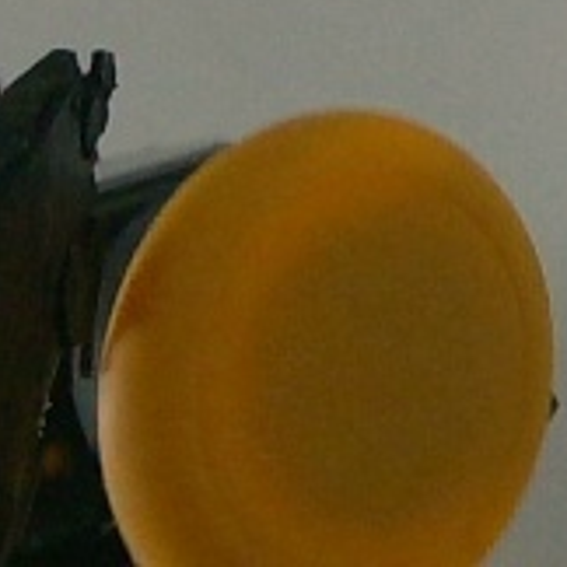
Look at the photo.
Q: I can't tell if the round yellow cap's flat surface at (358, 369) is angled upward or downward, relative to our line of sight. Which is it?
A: Down.
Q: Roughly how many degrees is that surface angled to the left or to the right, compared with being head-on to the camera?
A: Right by 13 deg.
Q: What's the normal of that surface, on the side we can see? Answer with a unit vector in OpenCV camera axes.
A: [0.17, 0.10, -0.98]
